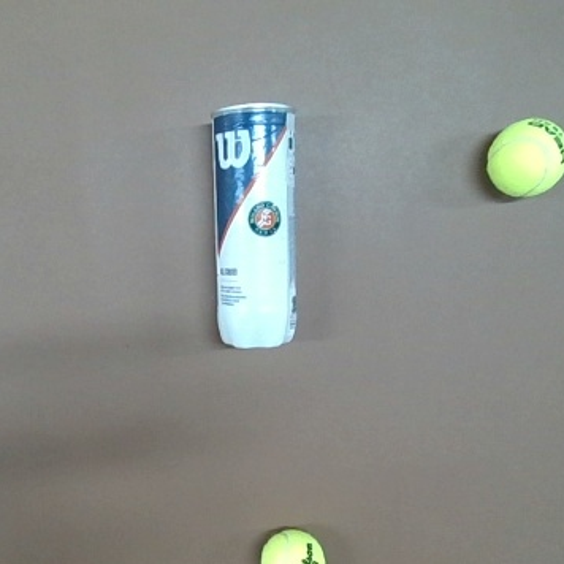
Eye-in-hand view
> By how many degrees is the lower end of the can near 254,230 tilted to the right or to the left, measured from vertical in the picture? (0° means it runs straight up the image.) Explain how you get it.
Ends: lower 253,347; upper 255,103
Result: 0 degrees
